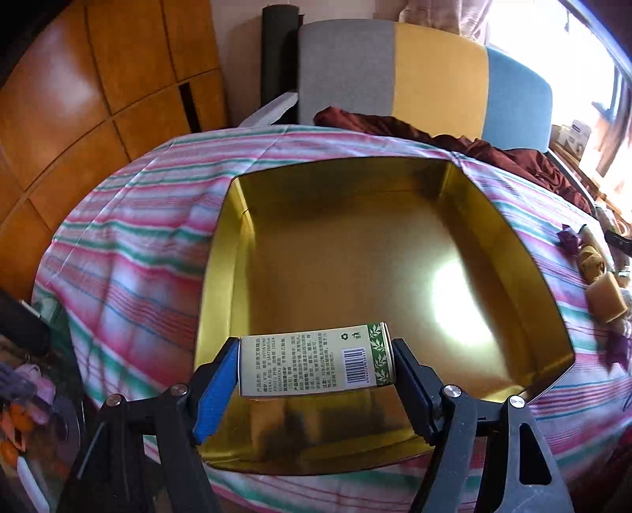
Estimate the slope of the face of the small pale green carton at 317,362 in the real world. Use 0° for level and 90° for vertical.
4°
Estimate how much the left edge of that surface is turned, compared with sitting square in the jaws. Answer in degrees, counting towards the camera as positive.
-5
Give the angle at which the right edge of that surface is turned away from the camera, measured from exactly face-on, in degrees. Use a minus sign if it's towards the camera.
-4
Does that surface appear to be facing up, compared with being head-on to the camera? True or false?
True
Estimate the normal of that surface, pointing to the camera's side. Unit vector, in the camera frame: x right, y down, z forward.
(-0.07, -0.60, -0.80)
